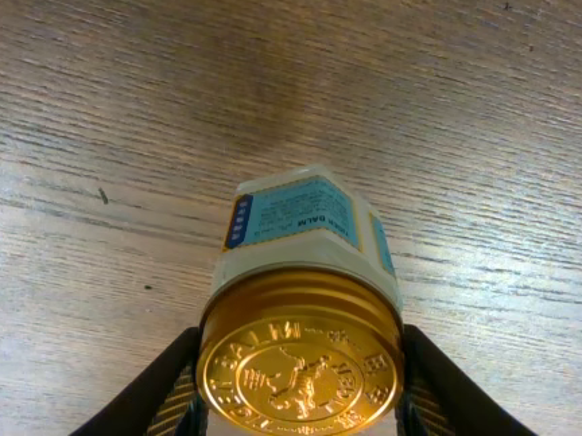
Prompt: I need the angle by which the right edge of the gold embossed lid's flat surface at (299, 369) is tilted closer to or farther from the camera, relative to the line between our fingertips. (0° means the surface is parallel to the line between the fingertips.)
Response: 1 degree closer to the camera

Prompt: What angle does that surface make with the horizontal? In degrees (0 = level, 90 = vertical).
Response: 9 degrees

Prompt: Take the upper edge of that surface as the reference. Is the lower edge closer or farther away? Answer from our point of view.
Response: farther away

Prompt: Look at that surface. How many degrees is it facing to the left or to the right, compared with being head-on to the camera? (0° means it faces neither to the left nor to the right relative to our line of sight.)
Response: 3 degrees to the left

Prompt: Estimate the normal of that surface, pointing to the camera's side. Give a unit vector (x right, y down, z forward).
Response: (-0.06, 0.44, -0.89)

